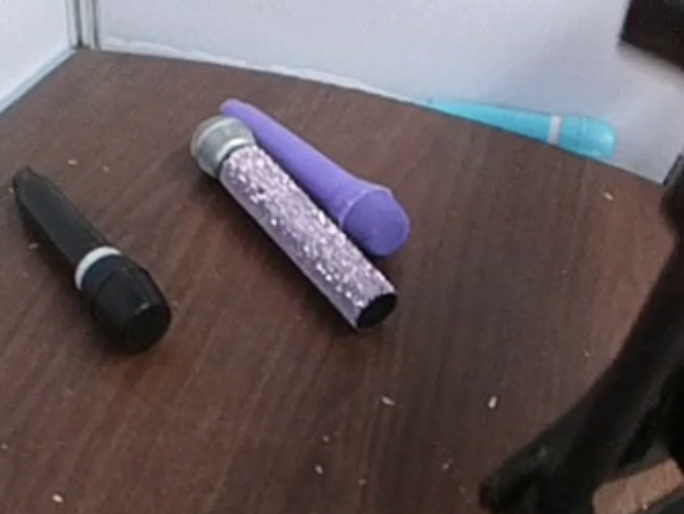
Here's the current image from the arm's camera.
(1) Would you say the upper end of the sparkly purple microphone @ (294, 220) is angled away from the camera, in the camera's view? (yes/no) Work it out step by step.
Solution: Ends: upper (203, 122); lower (382, 319)
Axis, lower to upper (right, down, forward): x=-0.55, y=-0.62, z=0.55
Result: yes
